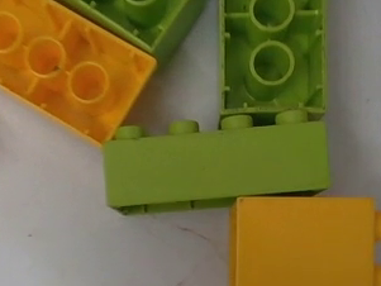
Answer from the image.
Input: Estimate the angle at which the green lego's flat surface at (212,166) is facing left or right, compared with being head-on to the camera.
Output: Right by 3°
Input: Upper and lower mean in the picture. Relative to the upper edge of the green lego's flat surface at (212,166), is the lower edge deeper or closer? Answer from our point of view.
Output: Closer
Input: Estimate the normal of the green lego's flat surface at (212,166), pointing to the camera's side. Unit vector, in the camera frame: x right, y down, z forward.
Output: (0.00, -0.21, -0.98)
